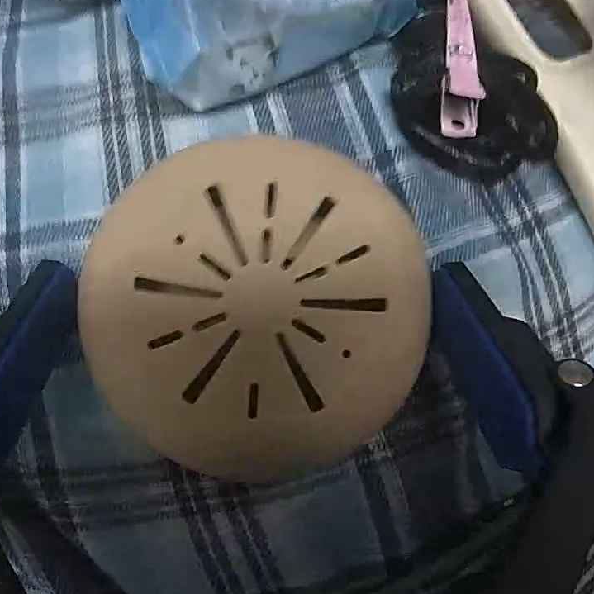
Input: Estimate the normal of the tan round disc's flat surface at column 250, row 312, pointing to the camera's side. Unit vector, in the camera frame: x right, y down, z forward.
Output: x=0.12, y=-0.15, z=-0.98
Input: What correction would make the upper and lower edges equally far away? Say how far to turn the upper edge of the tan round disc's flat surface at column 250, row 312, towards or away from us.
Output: turn it towards us by 7 deg
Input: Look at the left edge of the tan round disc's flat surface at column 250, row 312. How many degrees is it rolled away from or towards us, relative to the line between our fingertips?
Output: towards us by 1 deg
